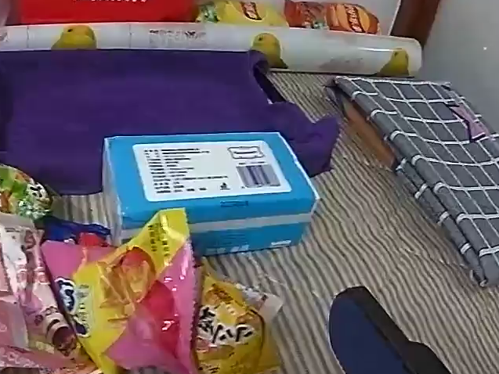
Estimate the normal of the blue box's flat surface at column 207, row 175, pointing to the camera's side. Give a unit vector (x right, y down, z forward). [0.24, -0.72, -0.65]
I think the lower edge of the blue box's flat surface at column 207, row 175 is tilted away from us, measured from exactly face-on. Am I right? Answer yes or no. no
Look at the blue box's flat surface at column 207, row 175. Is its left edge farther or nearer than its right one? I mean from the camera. nearer
